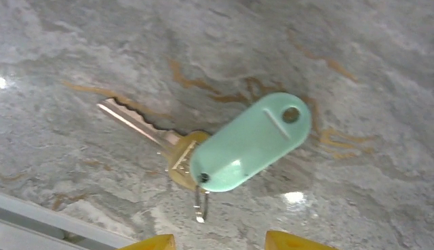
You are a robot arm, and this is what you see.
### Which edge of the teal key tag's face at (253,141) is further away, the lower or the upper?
lower

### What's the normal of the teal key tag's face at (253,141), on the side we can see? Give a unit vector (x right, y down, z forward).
(-0.11, 0.35, -0.93)

